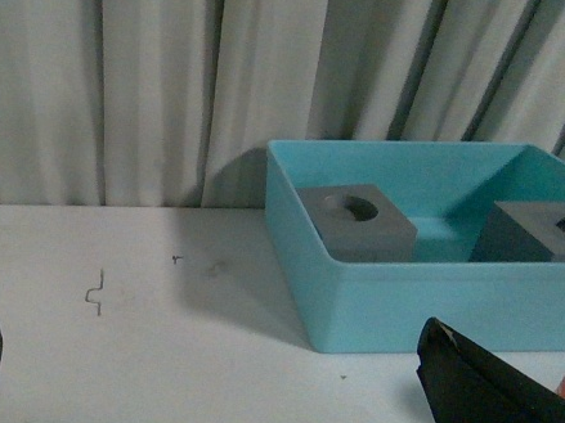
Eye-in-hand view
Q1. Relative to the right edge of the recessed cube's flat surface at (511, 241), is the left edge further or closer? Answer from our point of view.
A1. further

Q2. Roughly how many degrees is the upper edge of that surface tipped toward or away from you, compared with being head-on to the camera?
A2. toward by 5 degrees

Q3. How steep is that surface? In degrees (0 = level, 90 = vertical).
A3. 89 degrees

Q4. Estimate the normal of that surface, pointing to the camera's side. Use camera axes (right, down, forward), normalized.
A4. [-0.96, 0.03, -0.28]

